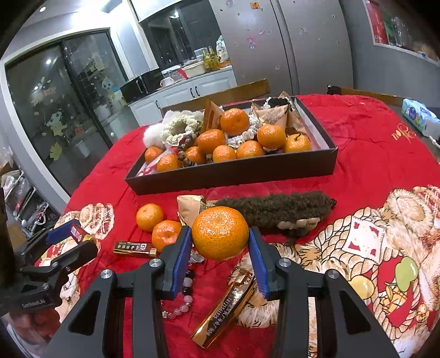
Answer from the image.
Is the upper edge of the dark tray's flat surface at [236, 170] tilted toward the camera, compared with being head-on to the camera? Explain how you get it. Normal (right, down, forward): [-0.13, 0.70, -0.70]
Result: Yes
